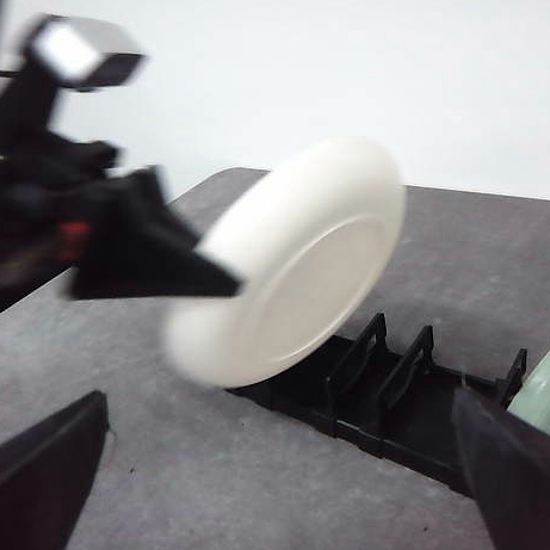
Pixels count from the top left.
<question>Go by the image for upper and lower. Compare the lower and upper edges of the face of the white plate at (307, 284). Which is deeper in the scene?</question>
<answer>the lower edge</answer>
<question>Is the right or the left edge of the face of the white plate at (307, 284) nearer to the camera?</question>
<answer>the left edge</answer>
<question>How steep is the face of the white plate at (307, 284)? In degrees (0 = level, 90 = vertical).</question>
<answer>68°</answer>
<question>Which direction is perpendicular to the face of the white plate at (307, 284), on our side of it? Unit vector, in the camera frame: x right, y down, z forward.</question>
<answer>[0.67, 0.58, -0.47]</answer>
